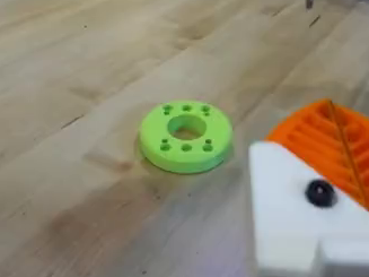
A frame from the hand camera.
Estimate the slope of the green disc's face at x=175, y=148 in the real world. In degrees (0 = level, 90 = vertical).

1°

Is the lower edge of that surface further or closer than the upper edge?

closer

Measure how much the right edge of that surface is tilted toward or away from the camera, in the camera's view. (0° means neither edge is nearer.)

1° away

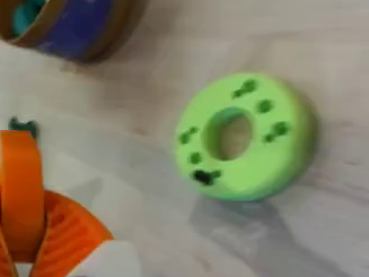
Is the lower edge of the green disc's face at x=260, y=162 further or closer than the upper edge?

closer

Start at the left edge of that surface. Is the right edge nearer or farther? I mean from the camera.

nearer

